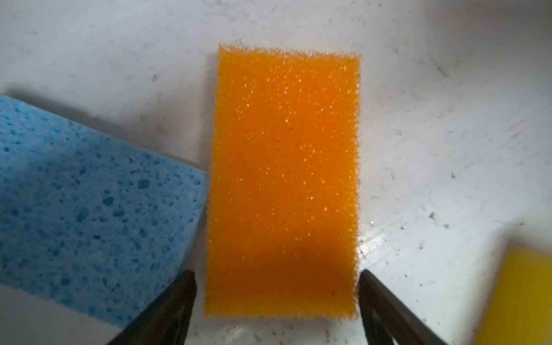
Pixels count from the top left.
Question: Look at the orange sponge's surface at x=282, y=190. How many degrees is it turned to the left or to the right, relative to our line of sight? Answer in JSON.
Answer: {"direction": "right", "degrees": 6}

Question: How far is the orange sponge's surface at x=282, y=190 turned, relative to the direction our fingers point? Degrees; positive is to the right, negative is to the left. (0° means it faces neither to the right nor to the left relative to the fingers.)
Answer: 3

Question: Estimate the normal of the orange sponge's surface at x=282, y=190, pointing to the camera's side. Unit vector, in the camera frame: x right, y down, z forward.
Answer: [0.07, -0.05, -1.00]

